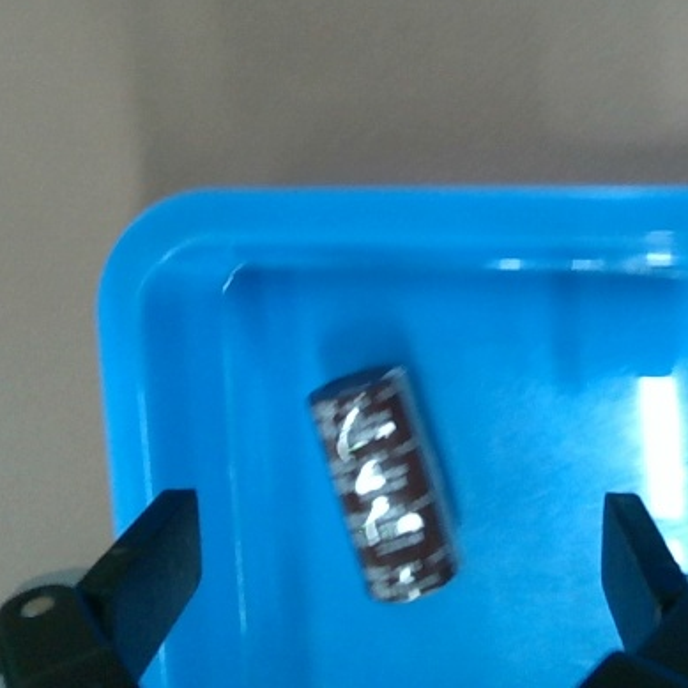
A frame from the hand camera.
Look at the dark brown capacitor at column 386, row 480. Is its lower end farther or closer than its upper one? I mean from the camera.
farther
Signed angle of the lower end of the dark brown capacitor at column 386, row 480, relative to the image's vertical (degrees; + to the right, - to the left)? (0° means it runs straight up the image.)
19
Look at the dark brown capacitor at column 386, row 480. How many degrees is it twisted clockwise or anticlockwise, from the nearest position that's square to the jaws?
16 degrees anticlockwise
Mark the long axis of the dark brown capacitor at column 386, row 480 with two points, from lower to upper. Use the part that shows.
column 425, row 594 and column 350, row 373
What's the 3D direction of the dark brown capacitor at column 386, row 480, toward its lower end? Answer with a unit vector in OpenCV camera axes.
x=0.32, y=0.94, z=0.15
